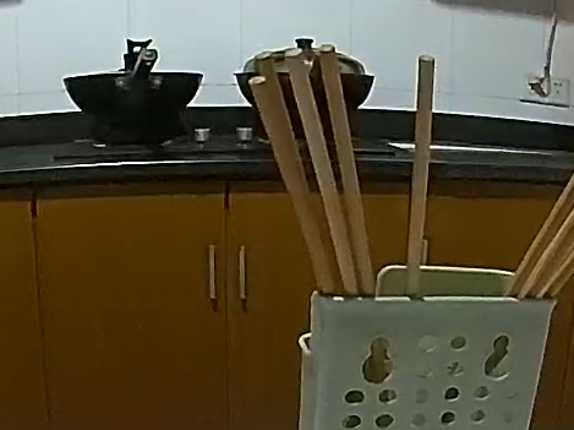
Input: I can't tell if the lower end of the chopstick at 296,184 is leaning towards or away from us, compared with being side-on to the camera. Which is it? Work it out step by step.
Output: Ends: lower 330,295; upper 260,74
Axis, upper to lower (right, down, forward): [0.25, 0.78, 0.58]
Result: Away from us.
